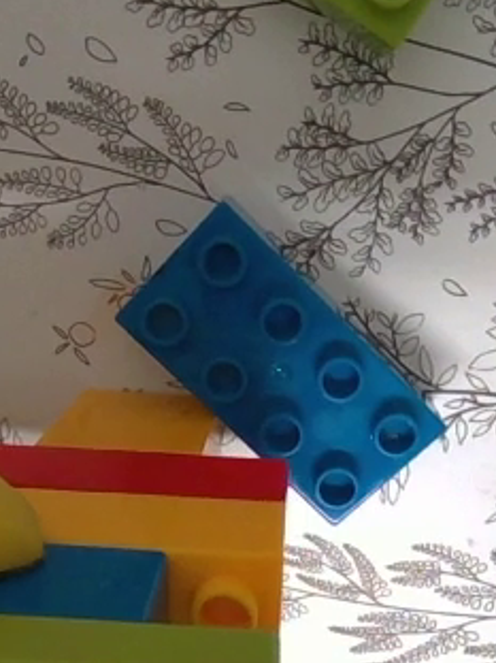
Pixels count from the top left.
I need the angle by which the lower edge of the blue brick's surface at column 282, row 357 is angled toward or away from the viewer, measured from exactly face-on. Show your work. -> Normal (right, down, forward): x=-0.02, y=0.17, z=-0.99
Result: away from the viewer by 12 degrees
